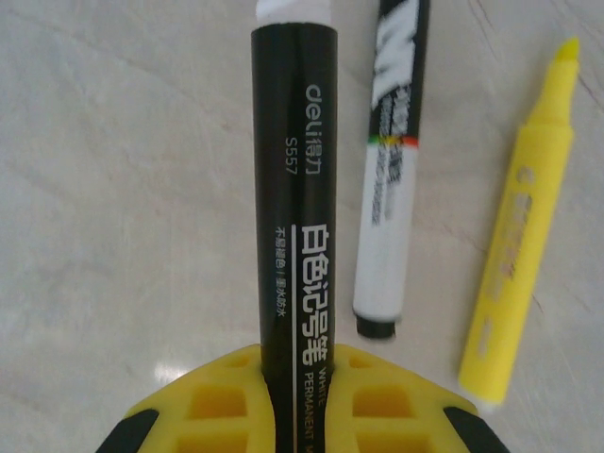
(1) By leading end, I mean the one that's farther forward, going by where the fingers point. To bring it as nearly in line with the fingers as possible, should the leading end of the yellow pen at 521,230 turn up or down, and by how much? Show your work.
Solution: Ends: upper 569,38; lower 478,402
Axis, lower to upper (right, down, forward): [0.15, -0.98, -0.15]
Fingers: [-0.02, -0.44, 0.90]
Result: Turn it 73° down.
